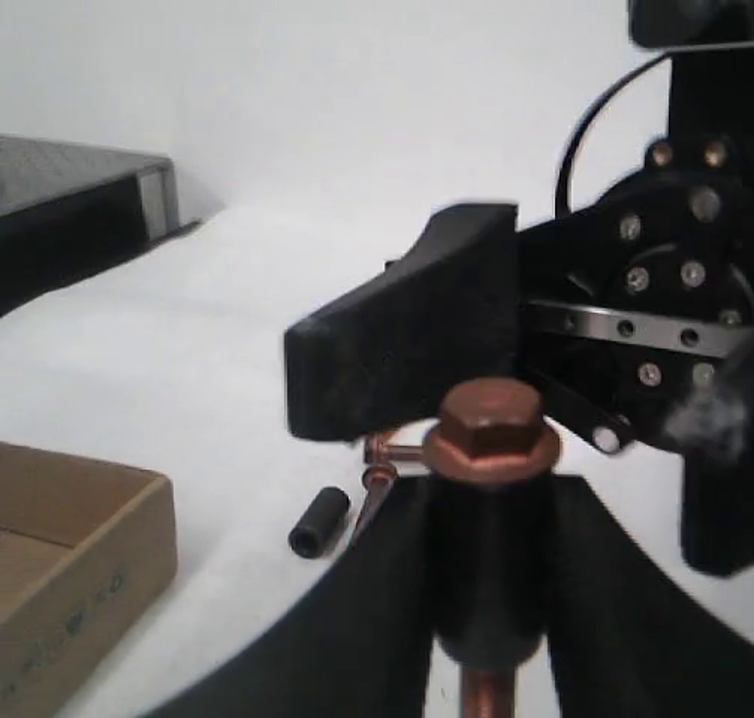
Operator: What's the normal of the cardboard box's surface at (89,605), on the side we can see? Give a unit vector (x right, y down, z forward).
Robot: x=0.94, y=0.15, z=-0.30
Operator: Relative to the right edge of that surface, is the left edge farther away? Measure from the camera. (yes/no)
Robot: no
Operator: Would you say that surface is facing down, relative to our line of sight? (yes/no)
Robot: yes
